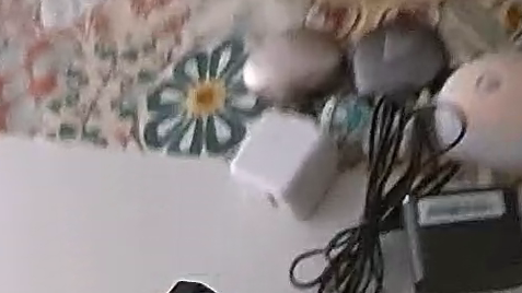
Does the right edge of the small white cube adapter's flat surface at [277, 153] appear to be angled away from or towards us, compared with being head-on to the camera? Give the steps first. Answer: Normal (right, down, forward): x=-0.40, y=-0.55, z=-0.73
Result: towards
